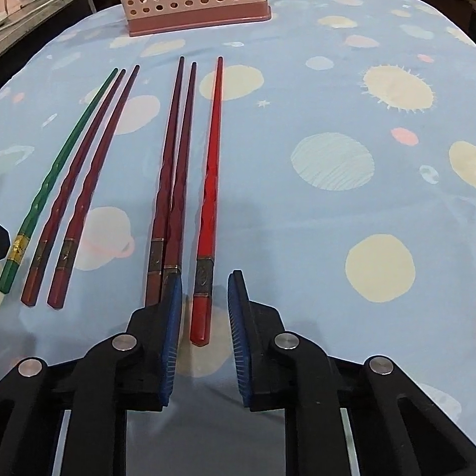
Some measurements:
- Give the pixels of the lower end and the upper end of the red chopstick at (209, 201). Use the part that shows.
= (198, 346) and (220, 57)
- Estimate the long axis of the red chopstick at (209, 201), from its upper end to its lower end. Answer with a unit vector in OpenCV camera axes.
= (-0.01, 0.85, -0.53)
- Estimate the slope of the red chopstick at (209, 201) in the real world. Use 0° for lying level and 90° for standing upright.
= 1°.
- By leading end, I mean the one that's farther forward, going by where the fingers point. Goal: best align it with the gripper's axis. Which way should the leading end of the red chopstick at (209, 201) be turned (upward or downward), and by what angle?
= Turn it 38° down.
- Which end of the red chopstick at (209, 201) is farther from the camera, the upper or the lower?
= Upper.
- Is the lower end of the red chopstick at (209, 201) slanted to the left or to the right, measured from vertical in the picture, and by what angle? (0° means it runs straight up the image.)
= 4° left.
